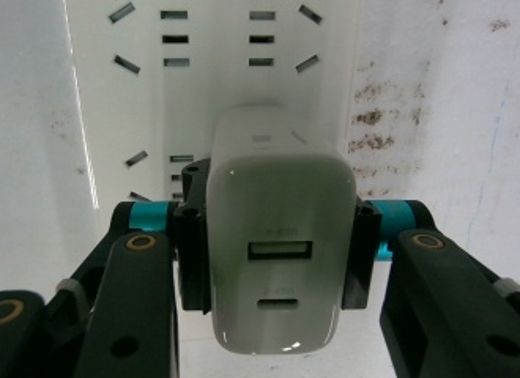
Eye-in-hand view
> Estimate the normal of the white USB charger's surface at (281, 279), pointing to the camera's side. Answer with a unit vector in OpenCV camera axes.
x=0.11, y=0.36, z=-0.93
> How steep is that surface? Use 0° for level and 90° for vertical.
4°.
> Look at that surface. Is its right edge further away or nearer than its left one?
Further away.
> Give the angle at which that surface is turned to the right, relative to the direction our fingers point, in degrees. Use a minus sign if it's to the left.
2
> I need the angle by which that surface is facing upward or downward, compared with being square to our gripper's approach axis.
3° down.
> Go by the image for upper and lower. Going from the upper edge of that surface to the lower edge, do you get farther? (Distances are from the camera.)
Yes.
